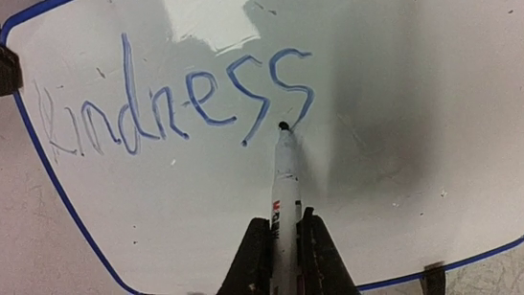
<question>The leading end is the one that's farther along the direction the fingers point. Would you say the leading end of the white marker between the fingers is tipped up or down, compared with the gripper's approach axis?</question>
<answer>Down.</answer>
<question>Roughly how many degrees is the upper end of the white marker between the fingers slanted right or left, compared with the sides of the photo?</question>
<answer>0°.</answer>
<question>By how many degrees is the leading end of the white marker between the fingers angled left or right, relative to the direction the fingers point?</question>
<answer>1° right.</answer>
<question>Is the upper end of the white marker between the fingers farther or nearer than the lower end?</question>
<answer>Farther.</answer>
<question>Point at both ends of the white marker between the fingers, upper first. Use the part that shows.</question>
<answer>(286, 122) and (285, 294)</answer>
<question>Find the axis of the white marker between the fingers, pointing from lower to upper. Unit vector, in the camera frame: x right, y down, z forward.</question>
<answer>(0.07, -0.46, 0.89)</answer>
